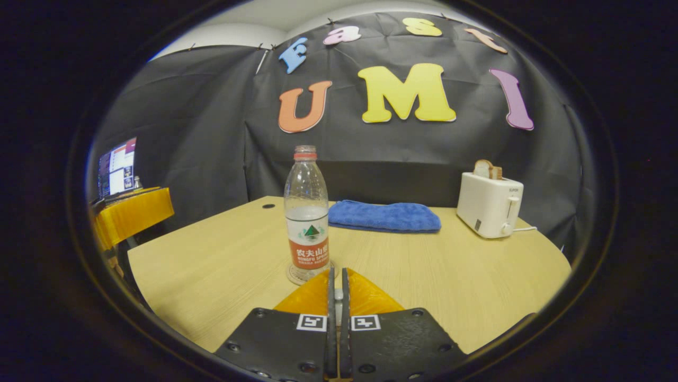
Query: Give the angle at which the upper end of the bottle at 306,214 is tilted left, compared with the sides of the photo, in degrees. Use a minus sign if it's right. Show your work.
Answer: Ends: upper 304,145; lower 312,282
Result: 3
